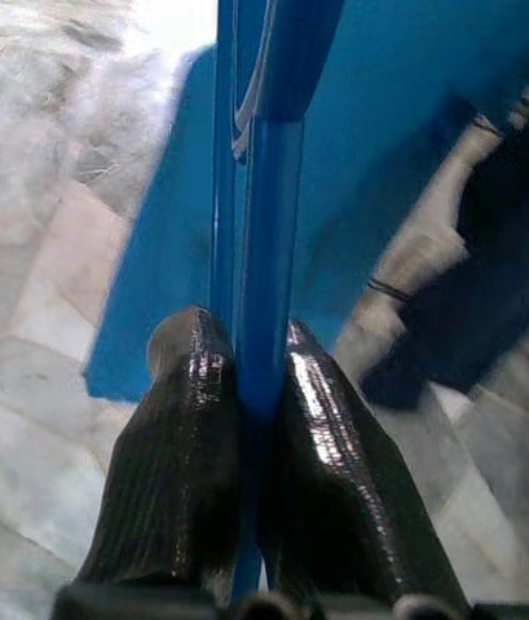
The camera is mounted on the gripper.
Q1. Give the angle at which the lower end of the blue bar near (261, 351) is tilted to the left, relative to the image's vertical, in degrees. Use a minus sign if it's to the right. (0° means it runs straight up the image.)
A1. 4

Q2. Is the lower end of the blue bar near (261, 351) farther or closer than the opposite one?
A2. Farther

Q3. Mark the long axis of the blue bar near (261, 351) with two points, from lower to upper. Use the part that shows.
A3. (244, 600) and (276, 118)

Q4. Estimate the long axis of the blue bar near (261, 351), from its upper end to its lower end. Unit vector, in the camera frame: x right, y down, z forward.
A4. x=-0.07, y=0.98, z=0.18

